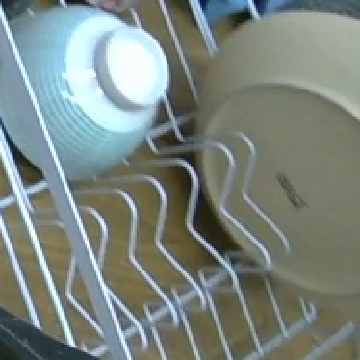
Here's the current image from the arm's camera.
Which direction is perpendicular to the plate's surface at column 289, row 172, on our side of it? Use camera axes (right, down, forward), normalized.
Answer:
(-0.71, 0.36, -0.60)
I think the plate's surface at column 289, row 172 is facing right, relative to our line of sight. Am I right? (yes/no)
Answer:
No
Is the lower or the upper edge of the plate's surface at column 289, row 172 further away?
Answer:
The lower edge
